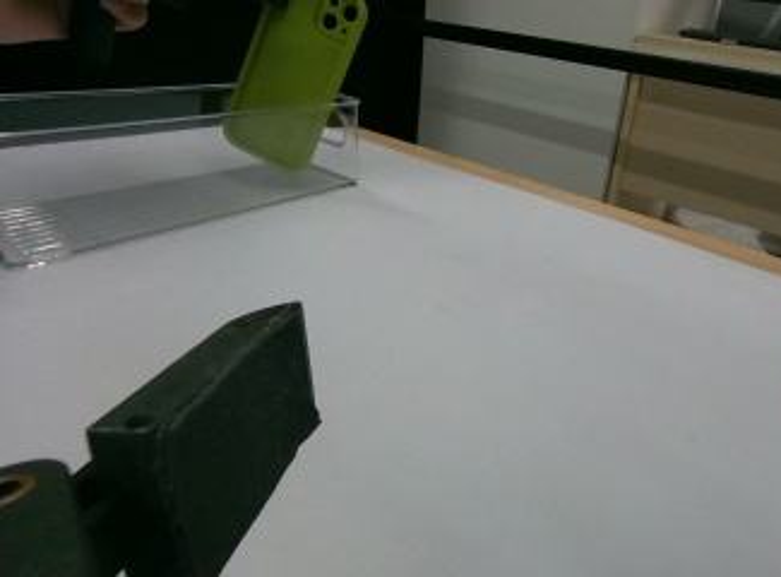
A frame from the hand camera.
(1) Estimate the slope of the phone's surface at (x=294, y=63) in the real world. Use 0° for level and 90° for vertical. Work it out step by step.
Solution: Normal (right, down, forward): (-0.28, 0.24, -0.93)
Up: (0.00, -0.87, -0.49)
Result: 76 deg
